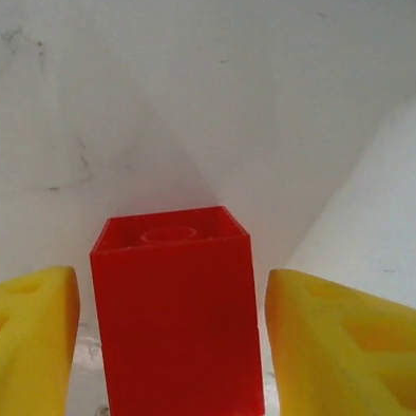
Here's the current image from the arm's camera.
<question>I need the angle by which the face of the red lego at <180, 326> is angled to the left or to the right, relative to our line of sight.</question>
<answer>right by 3 degrees</answer>
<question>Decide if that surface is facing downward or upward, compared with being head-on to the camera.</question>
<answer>down</answer>
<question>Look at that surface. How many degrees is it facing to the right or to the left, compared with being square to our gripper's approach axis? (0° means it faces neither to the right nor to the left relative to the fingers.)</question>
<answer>right by 2 degrees</answer>
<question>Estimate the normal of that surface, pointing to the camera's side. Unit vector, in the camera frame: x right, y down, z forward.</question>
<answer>x=0.11, y=0.18, z=-0.98</answer>
